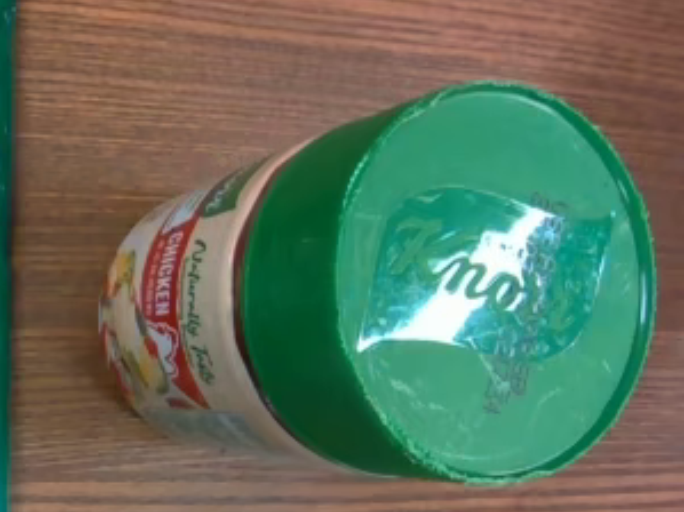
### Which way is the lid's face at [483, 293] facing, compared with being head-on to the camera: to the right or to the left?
right

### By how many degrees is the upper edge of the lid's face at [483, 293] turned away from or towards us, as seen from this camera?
8° away

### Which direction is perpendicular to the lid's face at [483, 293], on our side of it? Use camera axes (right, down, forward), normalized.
(0.65, -0.14, -0.75)

